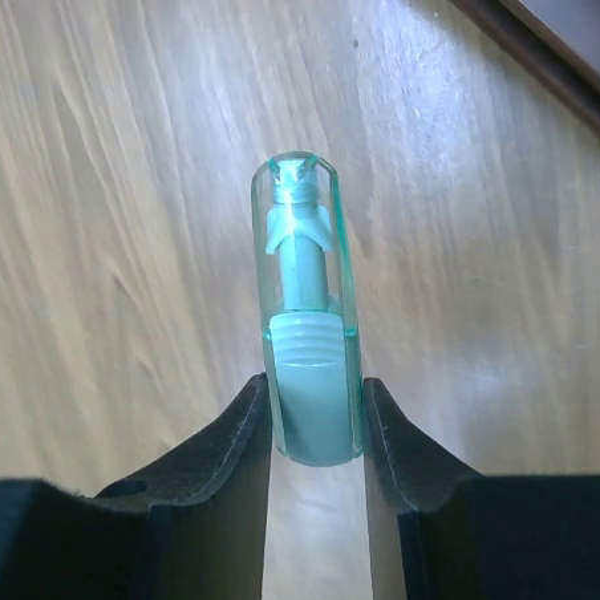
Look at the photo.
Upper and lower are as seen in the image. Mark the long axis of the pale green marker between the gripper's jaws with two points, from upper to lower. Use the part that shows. 289,152 and 324,466
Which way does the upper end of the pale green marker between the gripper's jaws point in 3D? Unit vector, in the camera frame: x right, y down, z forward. [-0.11, -0.99, -0.13]
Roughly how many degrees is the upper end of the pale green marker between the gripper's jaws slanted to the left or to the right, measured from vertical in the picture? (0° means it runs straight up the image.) To the left by 6°
